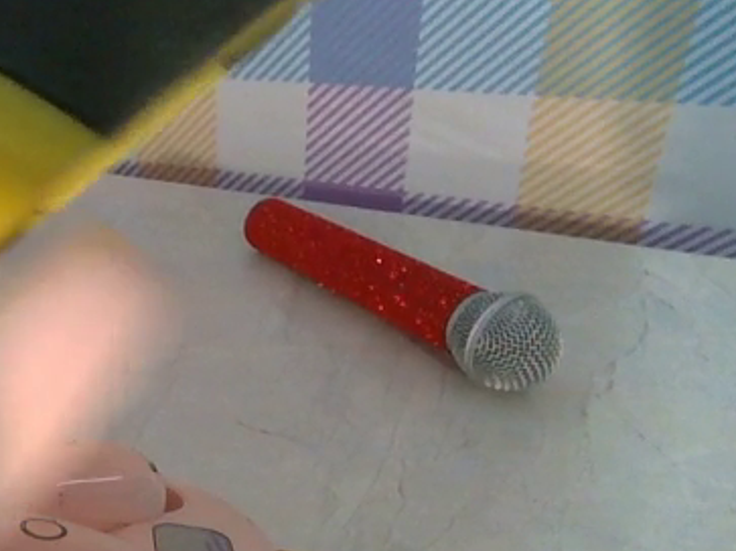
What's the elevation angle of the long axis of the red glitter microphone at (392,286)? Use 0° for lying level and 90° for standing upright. 2°
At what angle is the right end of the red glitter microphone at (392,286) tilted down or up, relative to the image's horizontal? 28° down
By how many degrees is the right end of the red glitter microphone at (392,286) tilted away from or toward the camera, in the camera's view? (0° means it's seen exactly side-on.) 43° toward
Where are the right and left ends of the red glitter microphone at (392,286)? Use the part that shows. (551,370) and (250,211)
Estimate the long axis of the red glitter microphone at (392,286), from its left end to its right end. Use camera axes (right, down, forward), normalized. [0.64, 0.36, -0.68]
